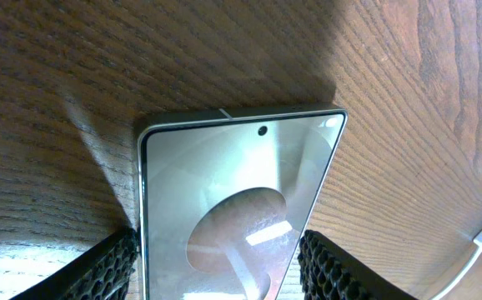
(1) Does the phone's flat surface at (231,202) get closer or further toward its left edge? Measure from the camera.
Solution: closer
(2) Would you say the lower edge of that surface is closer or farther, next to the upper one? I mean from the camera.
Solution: farther
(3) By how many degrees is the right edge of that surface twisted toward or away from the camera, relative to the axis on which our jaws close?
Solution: away from the camera by 24°
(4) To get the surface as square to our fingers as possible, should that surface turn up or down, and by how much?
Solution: turn it up by 6°
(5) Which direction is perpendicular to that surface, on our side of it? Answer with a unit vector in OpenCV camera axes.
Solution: (0.47, 0.49, -0.73)
